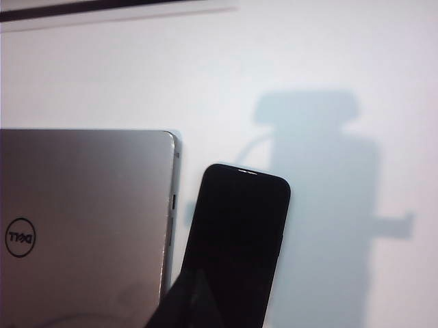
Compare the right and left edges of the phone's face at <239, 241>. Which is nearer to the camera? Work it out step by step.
Normal (right, down, forward): x=-0.29, y=-0.08, z=-0.95
Result: Right
